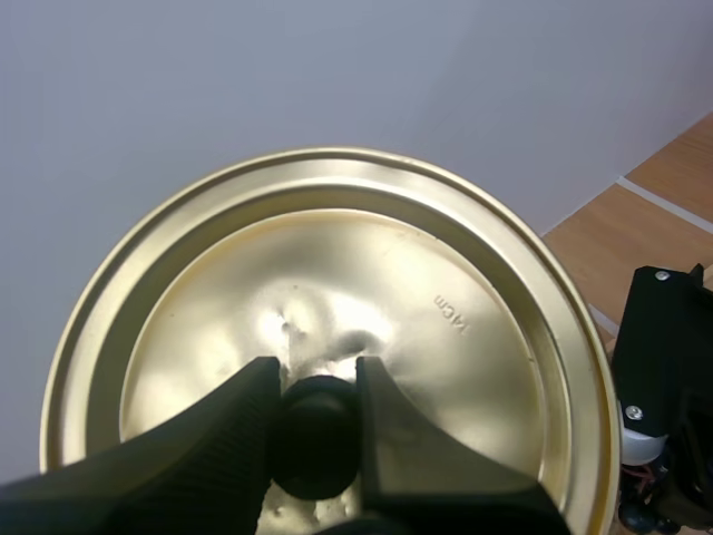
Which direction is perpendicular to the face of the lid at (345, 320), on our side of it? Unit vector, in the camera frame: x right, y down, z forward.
x=-0.08, y=-0.14, z=-0.99
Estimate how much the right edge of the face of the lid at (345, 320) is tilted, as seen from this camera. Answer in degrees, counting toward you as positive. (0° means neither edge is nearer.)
6
